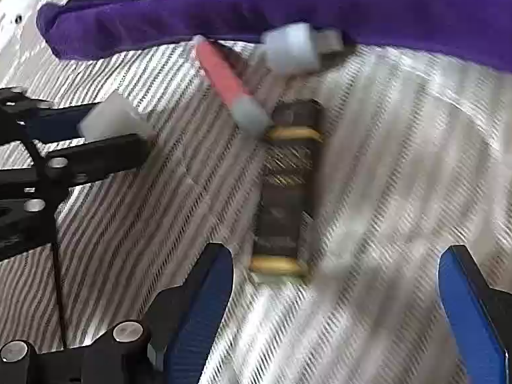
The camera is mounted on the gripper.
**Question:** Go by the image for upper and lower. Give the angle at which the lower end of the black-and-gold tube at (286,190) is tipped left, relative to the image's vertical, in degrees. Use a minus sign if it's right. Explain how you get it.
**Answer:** Ends: lower (274,283); upper (300,97)
Result: 8

